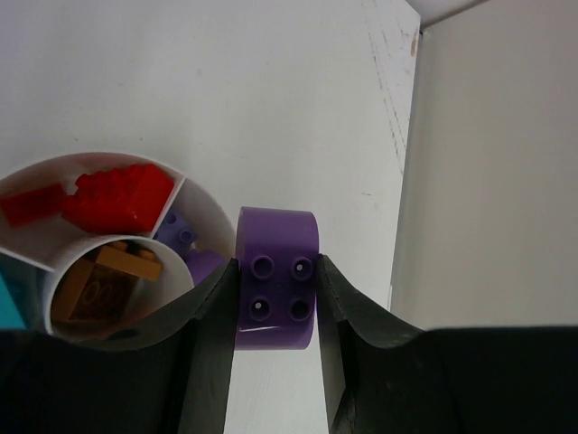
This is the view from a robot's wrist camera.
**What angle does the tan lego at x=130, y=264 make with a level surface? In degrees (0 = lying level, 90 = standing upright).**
1°

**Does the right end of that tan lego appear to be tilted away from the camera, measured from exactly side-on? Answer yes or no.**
Yes

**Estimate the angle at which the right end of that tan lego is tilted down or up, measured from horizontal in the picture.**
18° down

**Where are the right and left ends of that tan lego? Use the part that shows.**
x=160, y=273 and x=98, y=253

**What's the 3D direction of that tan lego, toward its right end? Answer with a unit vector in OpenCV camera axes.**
x=0.76, y=0.38, z=0.53

